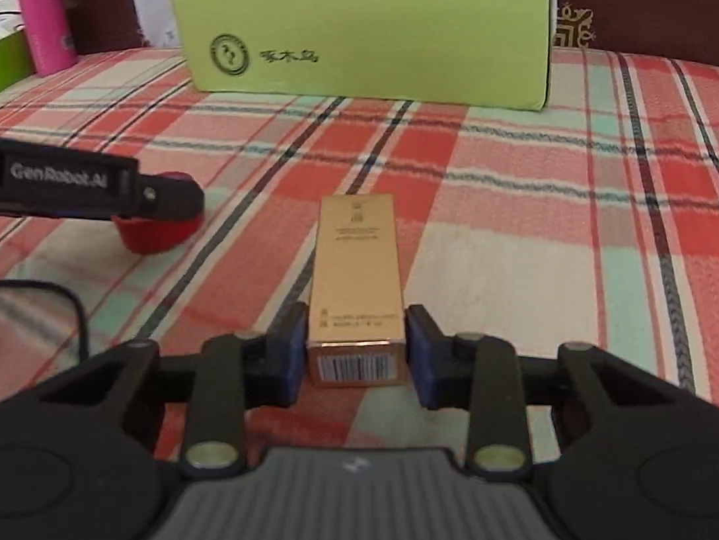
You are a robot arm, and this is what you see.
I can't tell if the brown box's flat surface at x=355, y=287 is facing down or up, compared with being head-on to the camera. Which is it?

Up

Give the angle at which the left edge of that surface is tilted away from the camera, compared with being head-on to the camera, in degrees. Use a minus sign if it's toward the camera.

5

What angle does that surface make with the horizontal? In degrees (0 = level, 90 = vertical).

4 deg

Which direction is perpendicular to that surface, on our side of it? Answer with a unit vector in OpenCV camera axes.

(-0.05, -0.76, -0.64)

